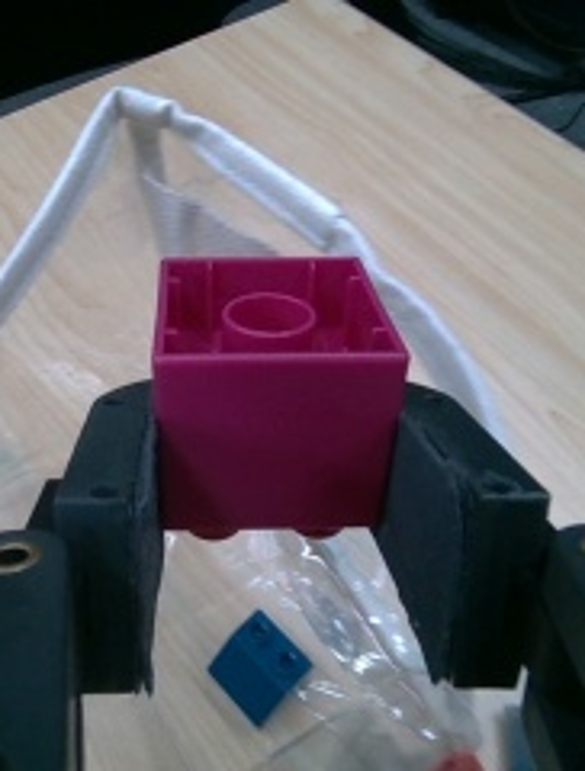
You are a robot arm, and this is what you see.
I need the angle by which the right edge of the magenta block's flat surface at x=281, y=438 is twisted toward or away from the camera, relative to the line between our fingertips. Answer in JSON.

{"direction": "toward", "degrees": 1}

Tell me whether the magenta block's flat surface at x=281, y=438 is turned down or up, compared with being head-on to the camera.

Down.

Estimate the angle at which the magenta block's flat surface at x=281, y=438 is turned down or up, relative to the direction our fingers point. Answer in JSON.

{"direction": "down", "degrees": 9}

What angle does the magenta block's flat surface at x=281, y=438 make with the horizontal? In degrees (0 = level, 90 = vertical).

61°.

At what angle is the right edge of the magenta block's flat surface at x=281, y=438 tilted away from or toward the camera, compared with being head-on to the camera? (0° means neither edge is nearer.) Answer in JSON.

{"direction": "away", "degrees": 6}

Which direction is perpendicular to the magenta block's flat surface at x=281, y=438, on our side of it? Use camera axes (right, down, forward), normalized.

x=0.10, y=0.45, z=-0.89

